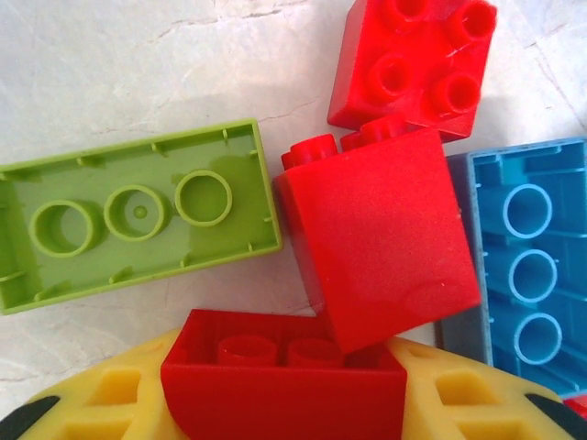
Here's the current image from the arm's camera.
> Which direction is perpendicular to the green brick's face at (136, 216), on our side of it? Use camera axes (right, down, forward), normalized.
[0.17, -0.01, -0.99]
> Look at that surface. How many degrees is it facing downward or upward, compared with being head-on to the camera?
1° up
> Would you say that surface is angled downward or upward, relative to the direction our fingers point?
up
